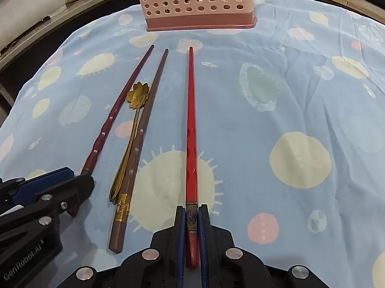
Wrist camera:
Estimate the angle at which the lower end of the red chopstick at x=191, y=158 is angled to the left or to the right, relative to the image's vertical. 0°
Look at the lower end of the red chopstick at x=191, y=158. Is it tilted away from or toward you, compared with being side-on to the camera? Toward
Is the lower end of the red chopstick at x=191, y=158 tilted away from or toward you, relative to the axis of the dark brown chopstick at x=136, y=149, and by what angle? 1° toward
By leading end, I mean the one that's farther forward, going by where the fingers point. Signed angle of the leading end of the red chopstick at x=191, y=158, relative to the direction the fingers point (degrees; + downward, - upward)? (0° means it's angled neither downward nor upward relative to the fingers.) -40
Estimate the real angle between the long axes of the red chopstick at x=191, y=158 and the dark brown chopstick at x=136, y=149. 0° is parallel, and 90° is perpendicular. 4°
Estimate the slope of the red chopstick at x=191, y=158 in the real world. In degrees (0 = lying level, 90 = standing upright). 2°
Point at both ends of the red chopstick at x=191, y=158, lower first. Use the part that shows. x=191, y=268 and x=191, y=47
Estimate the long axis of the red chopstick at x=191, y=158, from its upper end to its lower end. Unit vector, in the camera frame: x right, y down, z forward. (0.01, 0.77, -0.63)
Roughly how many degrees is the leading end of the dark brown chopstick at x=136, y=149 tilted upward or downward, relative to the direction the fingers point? 42° up
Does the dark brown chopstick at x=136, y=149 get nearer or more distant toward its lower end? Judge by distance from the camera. Nearer
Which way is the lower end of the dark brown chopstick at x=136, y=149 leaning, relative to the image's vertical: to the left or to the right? Left
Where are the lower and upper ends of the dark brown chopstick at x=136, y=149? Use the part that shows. x=114, y=252 and x=167, y=49
